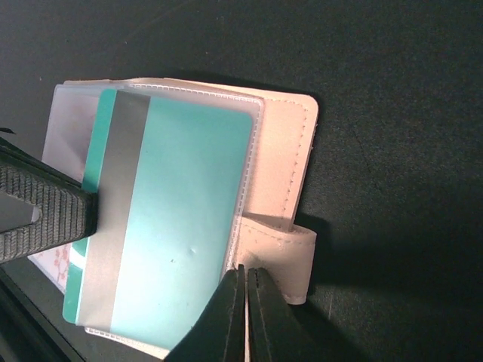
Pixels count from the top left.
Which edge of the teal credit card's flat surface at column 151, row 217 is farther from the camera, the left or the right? Left
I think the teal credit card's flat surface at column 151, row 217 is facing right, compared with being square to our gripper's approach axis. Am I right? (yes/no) No
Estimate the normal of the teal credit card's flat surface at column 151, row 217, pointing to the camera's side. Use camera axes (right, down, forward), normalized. x=-0.17, y=0.01, z=-0.98
